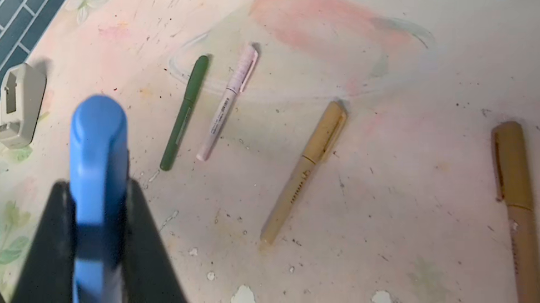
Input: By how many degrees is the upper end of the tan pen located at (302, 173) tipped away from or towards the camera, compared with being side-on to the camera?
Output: away from the camera by 6°
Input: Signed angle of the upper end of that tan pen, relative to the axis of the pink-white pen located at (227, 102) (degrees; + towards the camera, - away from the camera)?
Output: 5
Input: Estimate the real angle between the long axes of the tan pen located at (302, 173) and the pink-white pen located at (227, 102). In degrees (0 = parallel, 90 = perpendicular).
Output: 9°
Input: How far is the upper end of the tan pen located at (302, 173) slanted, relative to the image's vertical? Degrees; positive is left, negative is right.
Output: -30
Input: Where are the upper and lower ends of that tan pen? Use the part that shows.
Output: (342, 104) and (261, 243)
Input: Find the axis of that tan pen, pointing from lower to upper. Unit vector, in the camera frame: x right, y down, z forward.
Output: (0.55, -0.83, 0.09)
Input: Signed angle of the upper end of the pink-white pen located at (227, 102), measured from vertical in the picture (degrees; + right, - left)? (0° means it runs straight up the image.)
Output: 25
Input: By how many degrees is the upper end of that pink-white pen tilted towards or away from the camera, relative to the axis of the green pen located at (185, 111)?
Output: towards the camera by 6°
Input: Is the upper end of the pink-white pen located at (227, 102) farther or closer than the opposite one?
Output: farther
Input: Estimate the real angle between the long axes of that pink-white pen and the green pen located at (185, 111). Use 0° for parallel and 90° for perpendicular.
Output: 10°
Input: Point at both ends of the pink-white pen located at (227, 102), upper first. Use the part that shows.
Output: (254, 46) and (200, 160)
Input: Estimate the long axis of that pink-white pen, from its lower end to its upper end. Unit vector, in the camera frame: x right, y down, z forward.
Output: (0.44, -0.88, 0.19)
